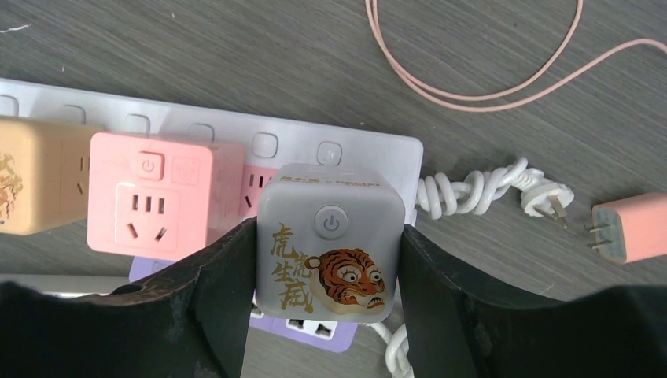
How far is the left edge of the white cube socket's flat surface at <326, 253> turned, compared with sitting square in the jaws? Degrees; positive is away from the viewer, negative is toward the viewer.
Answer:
1
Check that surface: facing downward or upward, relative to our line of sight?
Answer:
Down
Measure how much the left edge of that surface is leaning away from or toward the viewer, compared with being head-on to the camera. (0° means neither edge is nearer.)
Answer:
2° away
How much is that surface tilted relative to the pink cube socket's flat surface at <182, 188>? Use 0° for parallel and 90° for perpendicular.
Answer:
2°
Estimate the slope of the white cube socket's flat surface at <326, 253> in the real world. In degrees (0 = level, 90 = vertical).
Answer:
3°
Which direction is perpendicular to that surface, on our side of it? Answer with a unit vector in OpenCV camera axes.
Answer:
(-0.02, 0.14, -0.99)
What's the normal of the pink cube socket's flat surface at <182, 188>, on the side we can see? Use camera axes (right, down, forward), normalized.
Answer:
(0.01, 0.14, -0.99)
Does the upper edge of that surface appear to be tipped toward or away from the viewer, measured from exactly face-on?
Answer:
Toward
